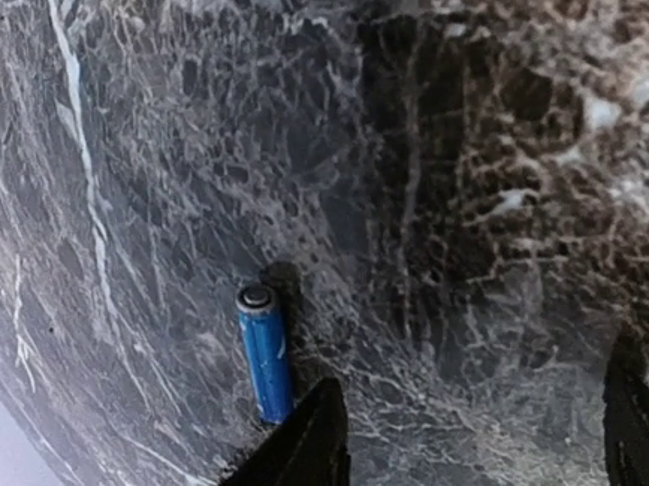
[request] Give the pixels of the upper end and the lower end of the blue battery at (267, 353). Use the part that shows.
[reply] (255, 284) and (282, 423)
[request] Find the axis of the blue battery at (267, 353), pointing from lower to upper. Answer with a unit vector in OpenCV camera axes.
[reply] (-0.04, -0.85, -0.53)
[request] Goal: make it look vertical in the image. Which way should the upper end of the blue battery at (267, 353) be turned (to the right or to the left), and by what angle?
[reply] Turn it 11° to the right.
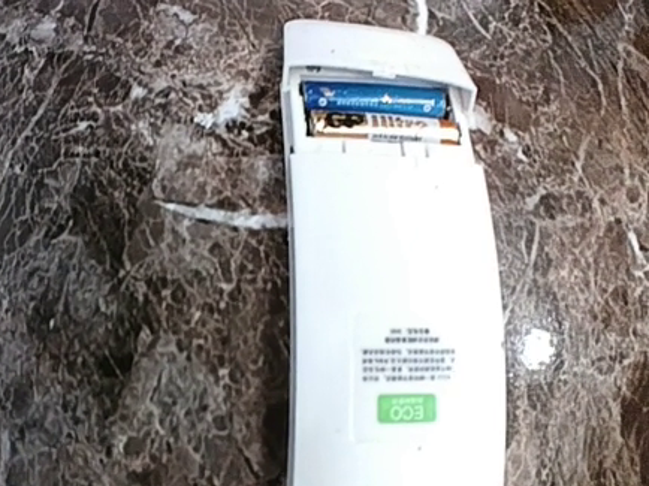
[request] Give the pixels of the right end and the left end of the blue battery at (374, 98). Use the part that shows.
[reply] (446, 105) and (303, 96)
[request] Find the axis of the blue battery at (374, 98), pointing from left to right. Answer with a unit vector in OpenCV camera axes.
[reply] (0.99, 0.01, 0.12)
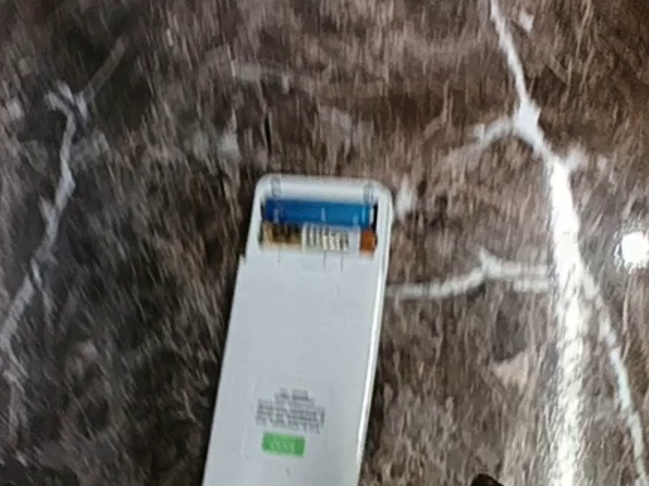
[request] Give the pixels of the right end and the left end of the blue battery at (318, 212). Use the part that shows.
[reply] (373, 216) and (262, 209)
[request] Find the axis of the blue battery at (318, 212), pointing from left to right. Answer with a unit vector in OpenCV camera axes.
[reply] (0.99, 0.08, -0.14)
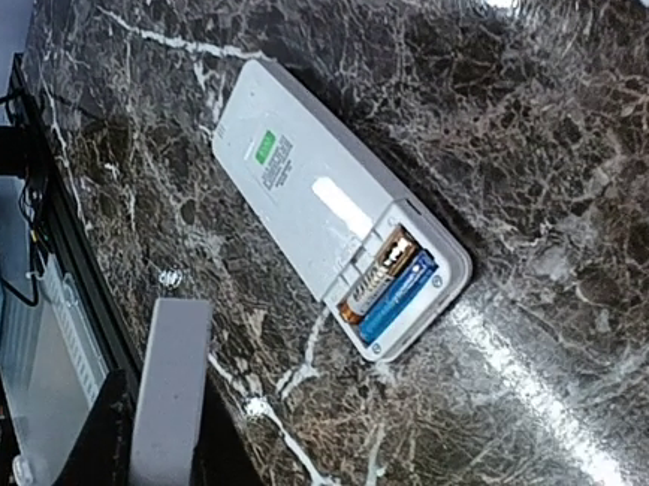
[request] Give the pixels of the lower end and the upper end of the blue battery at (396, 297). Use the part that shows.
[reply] (361, 338) and (430, 256)
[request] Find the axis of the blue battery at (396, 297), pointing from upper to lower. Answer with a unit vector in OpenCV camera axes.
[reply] (-0.48, 0.70, 0.53)
